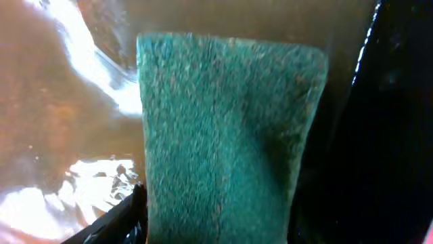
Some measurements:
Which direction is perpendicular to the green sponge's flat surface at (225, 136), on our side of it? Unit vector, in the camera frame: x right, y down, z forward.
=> (-0.05, 0.23, -0.97)
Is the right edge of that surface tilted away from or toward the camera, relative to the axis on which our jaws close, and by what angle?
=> toward the camera by 3°
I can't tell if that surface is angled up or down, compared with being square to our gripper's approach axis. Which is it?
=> up
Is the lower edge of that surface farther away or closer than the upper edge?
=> farther away
